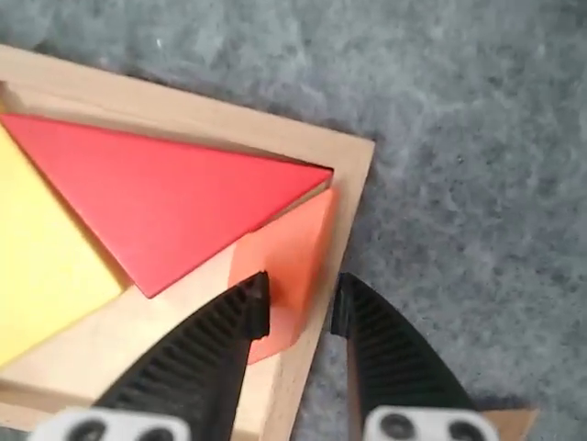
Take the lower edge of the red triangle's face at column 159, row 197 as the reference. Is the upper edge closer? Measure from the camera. yes
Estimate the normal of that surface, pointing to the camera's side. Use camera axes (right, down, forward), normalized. [0.00, 0.24, -0.97]
